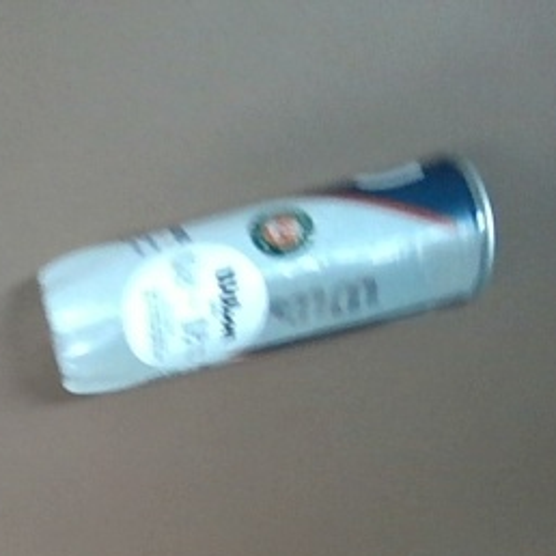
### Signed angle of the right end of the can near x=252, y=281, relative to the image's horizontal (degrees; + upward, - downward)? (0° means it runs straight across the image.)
14

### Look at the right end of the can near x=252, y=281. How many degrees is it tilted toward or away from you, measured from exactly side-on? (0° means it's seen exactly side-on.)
14 degrees away from me

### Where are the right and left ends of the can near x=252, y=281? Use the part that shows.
x=492, y=220 and x=49, y=331

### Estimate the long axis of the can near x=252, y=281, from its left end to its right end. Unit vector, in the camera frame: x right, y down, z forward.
[0.95, -0.20, 0.25]

